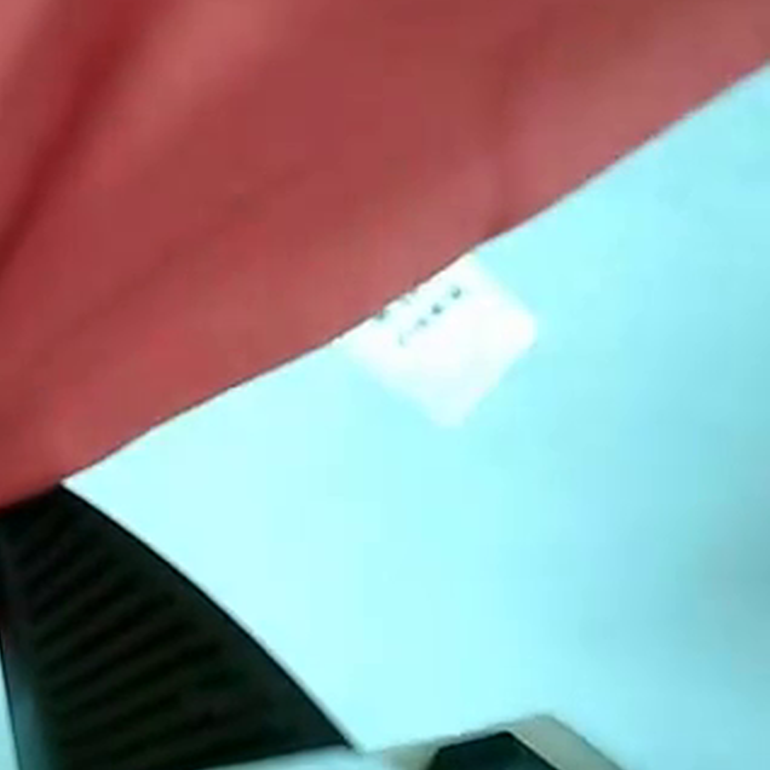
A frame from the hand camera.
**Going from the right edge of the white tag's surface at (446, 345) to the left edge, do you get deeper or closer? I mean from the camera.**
Closer.

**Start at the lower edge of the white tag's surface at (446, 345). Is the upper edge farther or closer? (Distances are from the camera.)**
Closer.

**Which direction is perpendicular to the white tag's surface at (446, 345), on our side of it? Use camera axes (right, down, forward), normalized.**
[0.32, 0.49, -0.81]

